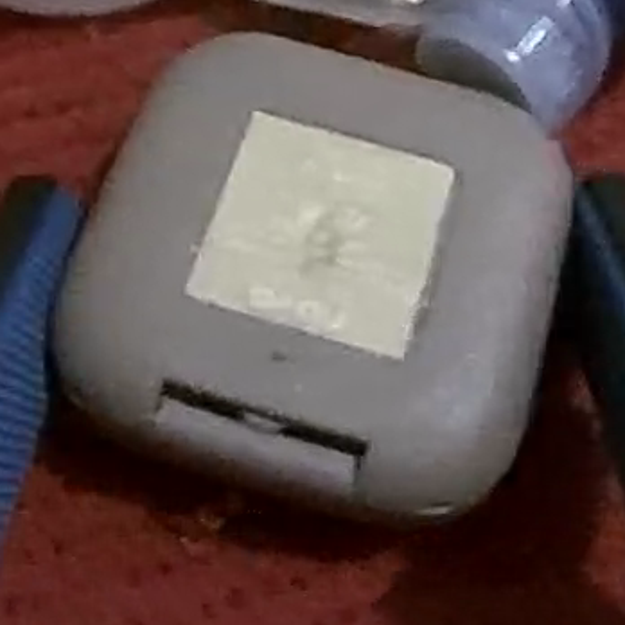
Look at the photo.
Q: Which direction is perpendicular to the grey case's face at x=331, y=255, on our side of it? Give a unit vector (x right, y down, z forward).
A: x=0.02, y=-0.35, z=-0.94
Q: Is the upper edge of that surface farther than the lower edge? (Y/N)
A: Y
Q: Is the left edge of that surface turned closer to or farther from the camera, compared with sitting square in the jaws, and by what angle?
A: Closer by 1 degree.
